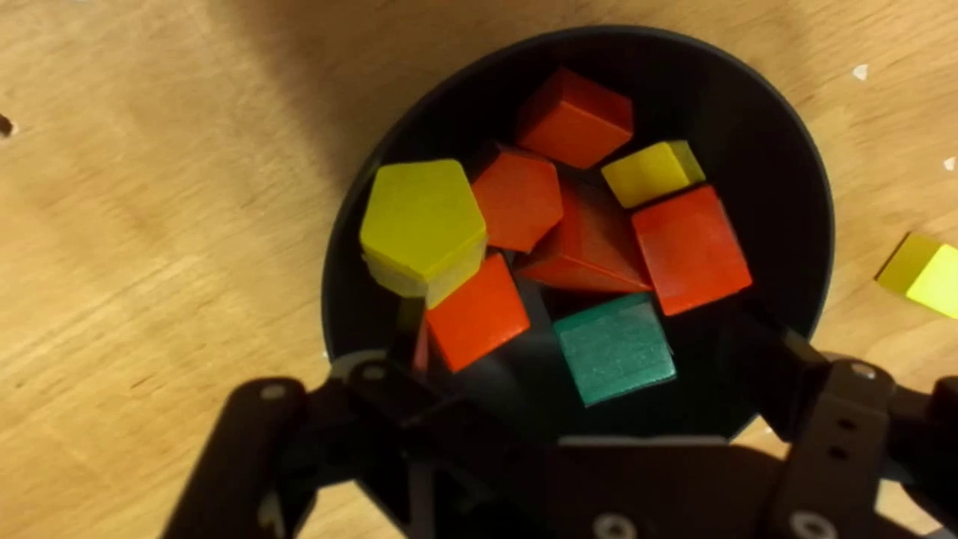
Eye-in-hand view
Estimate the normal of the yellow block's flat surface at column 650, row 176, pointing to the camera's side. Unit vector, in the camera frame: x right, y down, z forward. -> x=-0.42, y=0.59, z=-0.69
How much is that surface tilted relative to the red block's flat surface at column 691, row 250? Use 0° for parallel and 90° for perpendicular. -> 35 deg
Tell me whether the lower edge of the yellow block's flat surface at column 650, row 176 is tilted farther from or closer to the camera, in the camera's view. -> farther from the camera
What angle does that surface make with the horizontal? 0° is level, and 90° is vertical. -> 37 deg
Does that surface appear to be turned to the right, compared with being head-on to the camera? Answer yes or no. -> no
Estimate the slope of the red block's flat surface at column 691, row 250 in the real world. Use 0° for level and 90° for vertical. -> 28 deg
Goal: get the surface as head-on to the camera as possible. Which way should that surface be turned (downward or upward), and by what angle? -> turn it upward by 3 deg
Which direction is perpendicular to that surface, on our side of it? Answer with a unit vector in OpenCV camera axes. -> x=-0.25, y=0.09, z=-0.96
